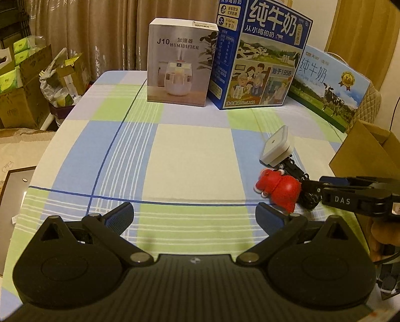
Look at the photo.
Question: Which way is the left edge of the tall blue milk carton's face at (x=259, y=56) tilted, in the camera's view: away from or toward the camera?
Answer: toward

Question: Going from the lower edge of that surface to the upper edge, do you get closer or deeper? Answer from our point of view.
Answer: closer

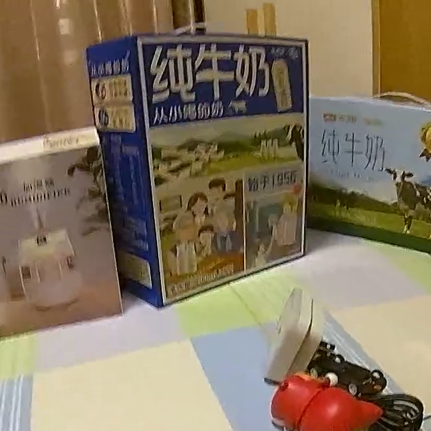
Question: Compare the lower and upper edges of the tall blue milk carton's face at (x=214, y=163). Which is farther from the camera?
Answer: lower

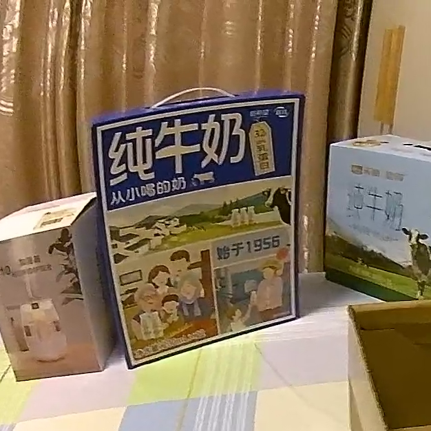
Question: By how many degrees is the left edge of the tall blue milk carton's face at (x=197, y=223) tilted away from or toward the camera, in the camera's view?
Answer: toward by 13°

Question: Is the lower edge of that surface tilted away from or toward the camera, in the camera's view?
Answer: away

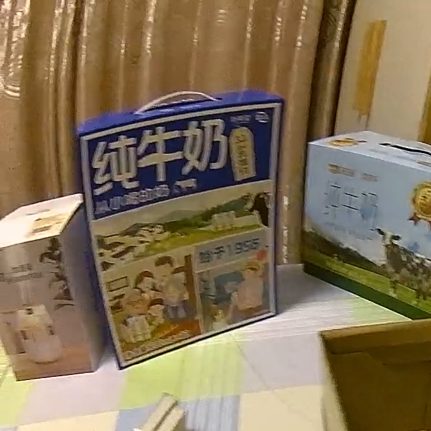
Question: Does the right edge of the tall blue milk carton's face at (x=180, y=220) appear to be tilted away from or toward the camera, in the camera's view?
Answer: away

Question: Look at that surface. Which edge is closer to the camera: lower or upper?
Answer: upper

